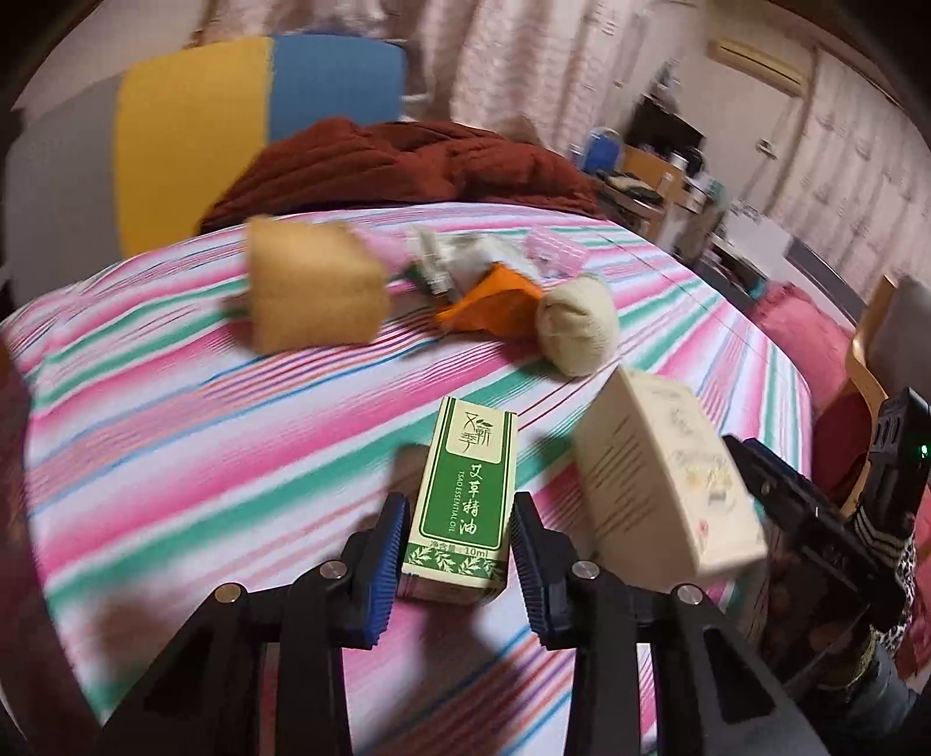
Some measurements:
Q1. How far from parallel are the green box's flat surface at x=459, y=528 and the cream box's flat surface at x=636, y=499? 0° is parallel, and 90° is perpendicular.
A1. 88 degrees

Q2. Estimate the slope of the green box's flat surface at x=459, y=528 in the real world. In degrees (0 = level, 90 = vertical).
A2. 5 degrees

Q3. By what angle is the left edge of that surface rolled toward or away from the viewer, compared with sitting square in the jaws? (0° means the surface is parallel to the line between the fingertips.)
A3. toward by 11 degrees

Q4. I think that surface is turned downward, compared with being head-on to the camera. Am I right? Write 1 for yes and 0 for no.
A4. 0

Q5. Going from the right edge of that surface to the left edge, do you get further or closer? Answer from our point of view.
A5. closer

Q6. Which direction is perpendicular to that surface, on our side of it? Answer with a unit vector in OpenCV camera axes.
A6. (0.23, -0.65, -0.73)

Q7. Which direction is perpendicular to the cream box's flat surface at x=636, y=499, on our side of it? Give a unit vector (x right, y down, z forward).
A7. (-0.96, -0.15, -0.22)

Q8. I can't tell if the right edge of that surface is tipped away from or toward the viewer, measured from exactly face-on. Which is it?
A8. toward

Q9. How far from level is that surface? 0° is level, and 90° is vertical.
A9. 87 degrees

